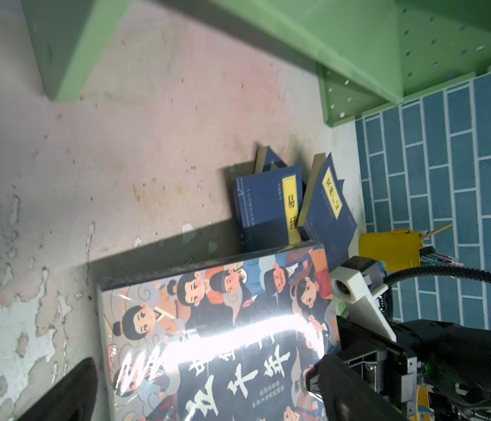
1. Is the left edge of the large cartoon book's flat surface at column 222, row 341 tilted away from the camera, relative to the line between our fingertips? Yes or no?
no
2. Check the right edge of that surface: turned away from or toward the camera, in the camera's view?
away from the camera
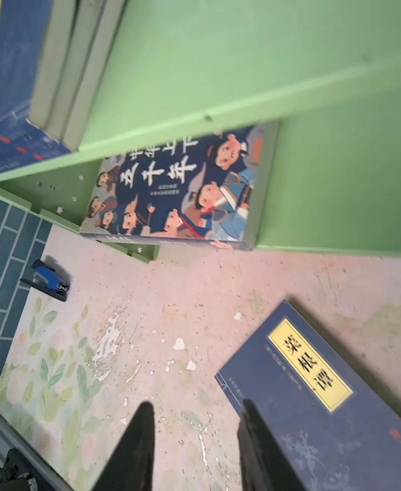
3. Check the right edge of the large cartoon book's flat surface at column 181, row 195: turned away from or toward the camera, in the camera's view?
toward the camera
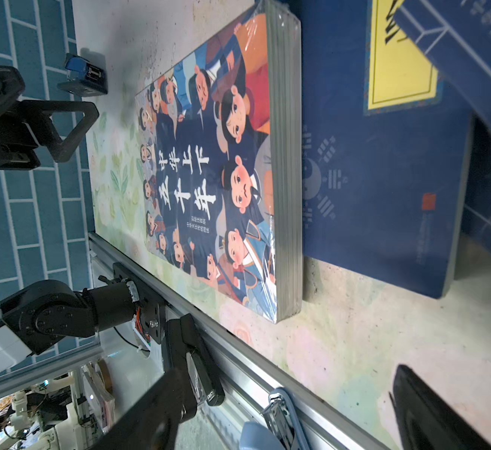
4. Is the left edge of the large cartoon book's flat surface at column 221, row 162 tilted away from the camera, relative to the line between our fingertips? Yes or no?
yes
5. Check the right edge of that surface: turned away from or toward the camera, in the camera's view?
toward the camera
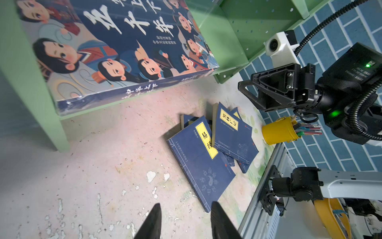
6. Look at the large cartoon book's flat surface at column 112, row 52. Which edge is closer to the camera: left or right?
the left edge
